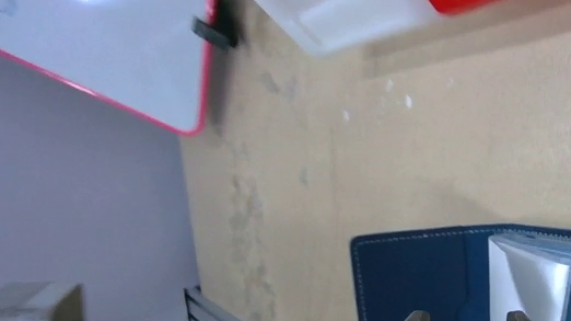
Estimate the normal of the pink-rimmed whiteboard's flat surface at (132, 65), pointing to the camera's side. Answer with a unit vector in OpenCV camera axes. [-0.39, 0.52, -0.76]
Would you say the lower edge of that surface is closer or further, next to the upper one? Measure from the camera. Further.
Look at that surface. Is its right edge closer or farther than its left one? Closer.
